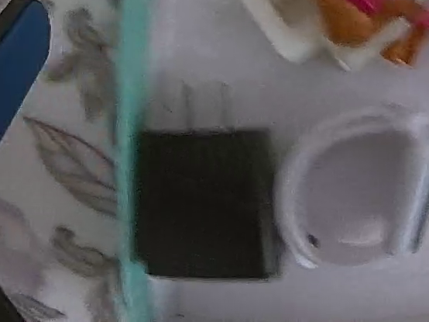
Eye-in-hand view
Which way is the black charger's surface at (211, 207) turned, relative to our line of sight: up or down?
Down.
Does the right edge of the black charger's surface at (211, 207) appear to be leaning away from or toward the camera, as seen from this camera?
Toward the camera.
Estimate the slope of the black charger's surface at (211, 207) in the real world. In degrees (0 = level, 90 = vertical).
2°.
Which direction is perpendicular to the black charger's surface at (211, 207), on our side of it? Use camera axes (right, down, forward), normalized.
(-0.22, 0.13, -0.97)
